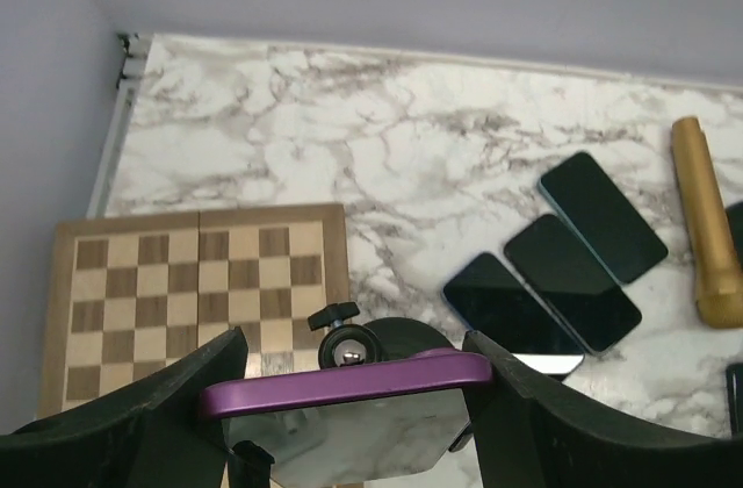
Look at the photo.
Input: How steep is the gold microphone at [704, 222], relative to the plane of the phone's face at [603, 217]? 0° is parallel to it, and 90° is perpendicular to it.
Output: 5°
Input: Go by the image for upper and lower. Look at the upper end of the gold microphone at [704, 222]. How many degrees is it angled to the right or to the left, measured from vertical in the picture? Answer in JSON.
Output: {"direction": "left", "degrees": 10}
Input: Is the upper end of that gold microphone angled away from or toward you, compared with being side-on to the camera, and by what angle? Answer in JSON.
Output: {"direction": "away", "degrees": 24}
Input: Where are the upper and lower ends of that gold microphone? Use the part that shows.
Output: [686, 117] and [722, 328]
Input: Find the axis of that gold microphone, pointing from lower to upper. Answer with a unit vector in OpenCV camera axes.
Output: (0.07, -0.92, 0.38)
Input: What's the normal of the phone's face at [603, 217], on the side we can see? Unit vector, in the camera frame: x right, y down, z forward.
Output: (0.01, -0.31, -0.95)
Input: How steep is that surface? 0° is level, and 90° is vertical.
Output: 1°
